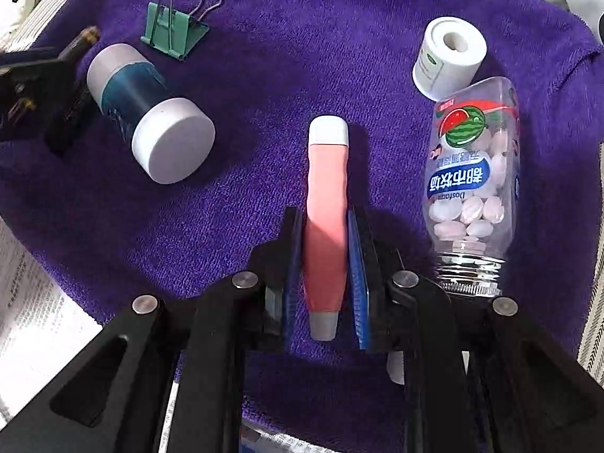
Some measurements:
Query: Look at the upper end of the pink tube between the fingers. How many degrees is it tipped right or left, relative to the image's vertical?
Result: 2 degrees right
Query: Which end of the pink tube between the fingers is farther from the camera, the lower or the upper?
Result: The upper end
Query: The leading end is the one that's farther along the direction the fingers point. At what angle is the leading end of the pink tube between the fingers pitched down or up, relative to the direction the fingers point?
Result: 51 degrees up
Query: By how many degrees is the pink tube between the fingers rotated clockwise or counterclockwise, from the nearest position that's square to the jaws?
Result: 3 degrees clockwise
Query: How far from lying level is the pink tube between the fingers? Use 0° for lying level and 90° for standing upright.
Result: 2 degrees
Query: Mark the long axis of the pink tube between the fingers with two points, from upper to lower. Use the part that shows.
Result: (331,116) and (321,341)
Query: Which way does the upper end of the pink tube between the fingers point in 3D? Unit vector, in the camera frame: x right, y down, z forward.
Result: [0.06, -0.99, 0.14]
